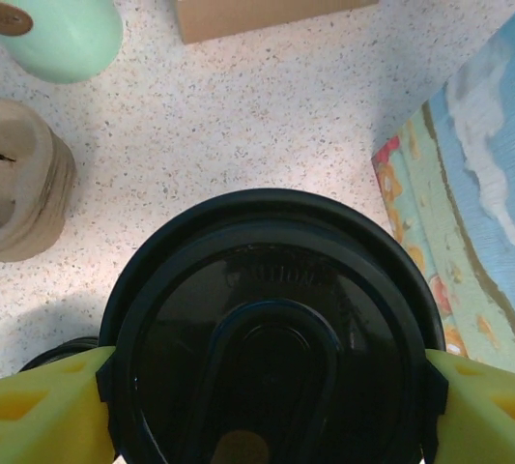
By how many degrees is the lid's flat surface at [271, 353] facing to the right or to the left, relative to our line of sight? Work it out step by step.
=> Normal (right, down, forward): [0.00, 0.01, -1.00]
Result: 2 deg right
